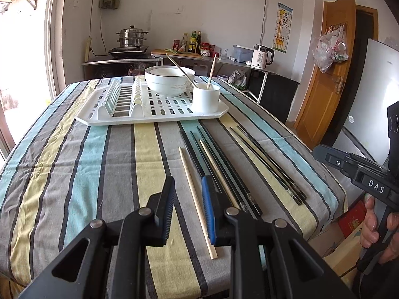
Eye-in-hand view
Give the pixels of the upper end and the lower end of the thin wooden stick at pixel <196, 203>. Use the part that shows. <180, 146> and <213, 259>
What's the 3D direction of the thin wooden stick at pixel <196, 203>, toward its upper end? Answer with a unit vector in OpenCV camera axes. (-0.27, -0.64, 0.72)
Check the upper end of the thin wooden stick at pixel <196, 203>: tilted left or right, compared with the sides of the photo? left
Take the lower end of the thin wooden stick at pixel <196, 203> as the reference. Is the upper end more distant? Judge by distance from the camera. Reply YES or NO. YES
